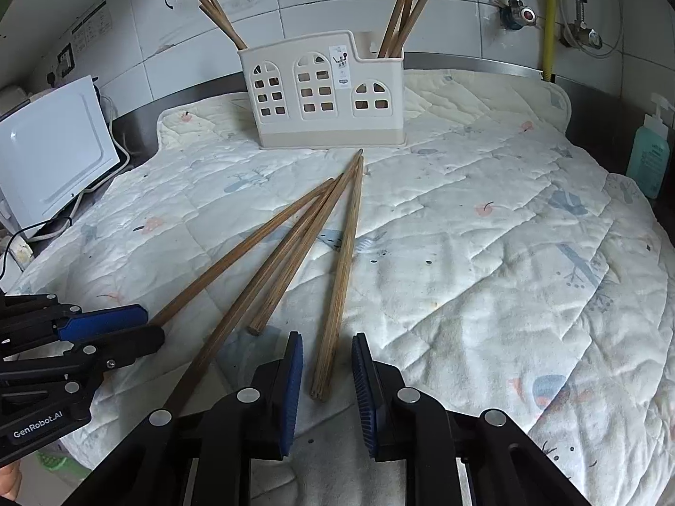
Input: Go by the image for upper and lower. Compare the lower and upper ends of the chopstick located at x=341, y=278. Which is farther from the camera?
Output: upper
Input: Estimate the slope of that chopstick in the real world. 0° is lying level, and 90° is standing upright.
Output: 0°
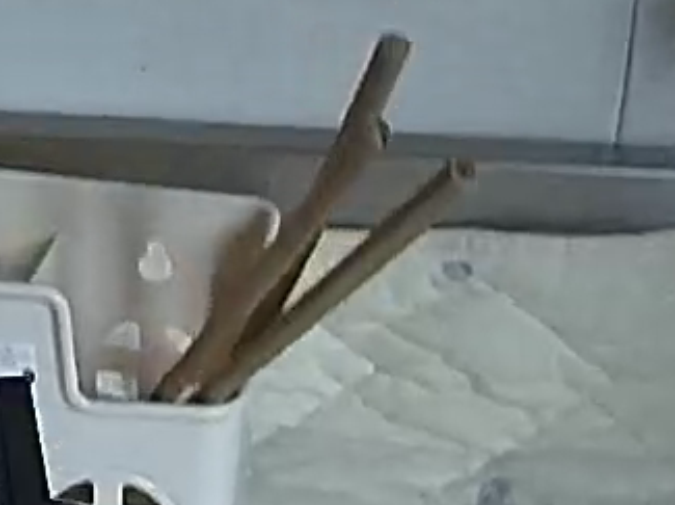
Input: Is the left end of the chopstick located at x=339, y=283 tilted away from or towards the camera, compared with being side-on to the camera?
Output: away
